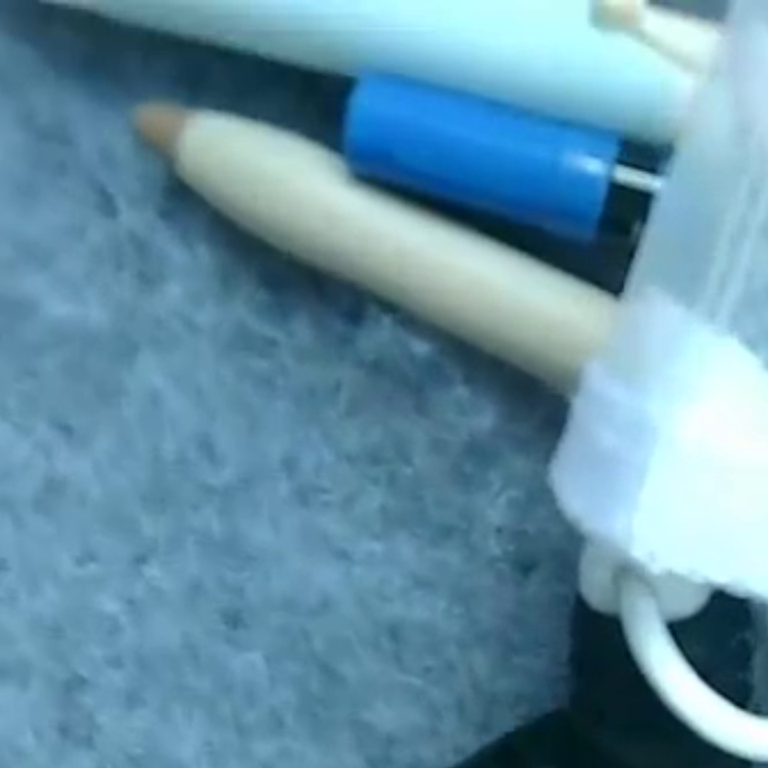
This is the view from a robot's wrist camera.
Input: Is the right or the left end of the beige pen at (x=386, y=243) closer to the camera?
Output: right
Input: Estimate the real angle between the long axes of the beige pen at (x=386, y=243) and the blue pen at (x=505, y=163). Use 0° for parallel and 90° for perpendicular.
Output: 11 degrees
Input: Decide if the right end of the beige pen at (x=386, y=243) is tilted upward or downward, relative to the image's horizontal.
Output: down
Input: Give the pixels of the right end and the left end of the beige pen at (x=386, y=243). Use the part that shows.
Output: (x=599, y=351) and (x=135, y=116)
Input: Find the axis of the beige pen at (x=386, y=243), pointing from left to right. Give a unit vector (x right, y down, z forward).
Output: x=0.87, y=0.43, z=-0.25
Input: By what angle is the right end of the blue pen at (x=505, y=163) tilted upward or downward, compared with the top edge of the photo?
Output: down by 16 degrees
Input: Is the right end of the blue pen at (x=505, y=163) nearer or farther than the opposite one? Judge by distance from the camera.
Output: nearer
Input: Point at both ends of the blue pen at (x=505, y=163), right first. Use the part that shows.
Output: (x=654, y=205) and (x=345, y=119)
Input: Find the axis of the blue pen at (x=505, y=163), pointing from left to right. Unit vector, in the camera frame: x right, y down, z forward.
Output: x=0.92, y=0.25, z=-0.30
